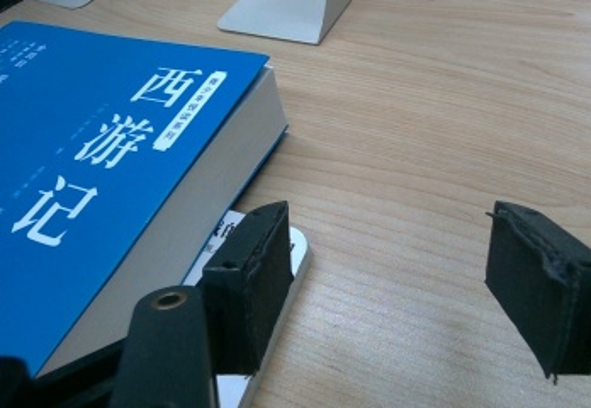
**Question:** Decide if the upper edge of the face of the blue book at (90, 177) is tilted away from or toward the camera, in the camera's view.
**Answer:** away

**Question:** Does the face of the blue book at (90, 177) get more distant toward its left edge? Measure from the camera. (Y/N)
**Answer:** Y

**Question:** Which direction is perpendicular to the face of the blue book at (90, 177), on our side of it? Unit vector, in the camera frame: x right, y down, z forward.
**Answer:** [-0.24, -0.54, -0.81]

